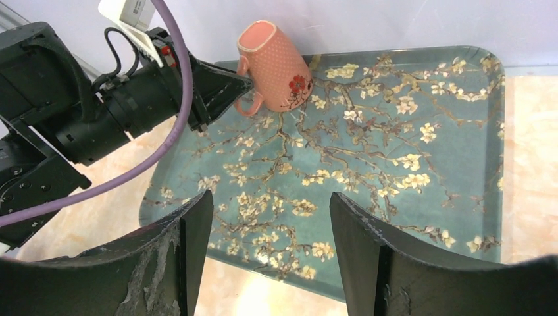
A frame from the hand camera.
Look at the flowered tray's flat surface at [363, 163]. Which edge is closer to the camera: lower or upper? the lower edge
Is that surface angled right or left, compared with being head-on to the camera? left
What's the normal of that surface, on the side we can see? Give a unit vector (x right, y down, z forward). (-0.39, -0.39, -0.84)
